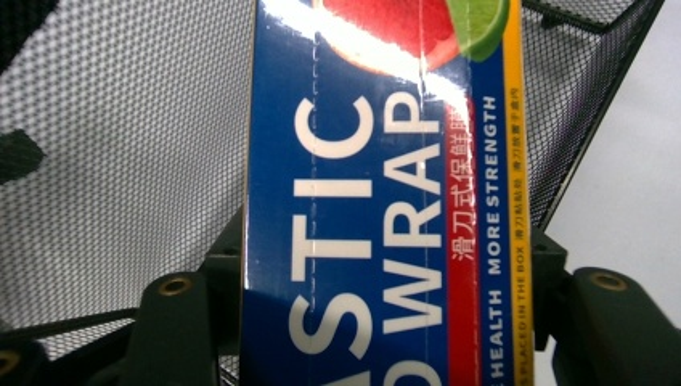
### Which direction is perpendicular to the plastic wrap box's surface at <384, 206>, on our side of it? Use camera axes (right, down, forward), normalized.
(-0.03, -0.09, -1.00)

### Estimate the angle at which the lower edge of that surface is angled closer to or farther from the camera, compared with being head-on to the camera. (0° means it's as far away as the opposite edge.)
closer by 3 degrees

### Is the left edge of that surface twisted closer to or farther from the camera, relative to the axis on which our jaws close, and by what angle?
farther by 2 degrees

